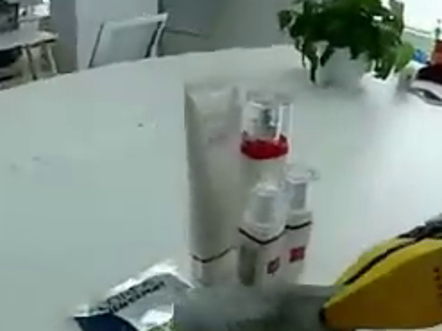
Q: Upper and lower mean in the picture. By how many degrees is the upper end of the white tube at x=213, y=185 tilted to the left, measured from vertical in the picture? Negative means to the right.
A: 0
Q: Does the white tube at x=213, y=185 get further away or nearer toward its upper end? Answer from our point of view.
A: nearer
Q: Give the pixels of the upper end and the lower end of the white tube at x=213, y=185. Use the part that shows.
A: x=214, y=86 and x=214, y=283
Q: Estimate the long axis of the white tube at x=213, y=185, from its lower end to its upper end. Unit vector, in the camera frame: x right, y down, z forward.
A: x=0.01, y=-0.91, z=-0.41
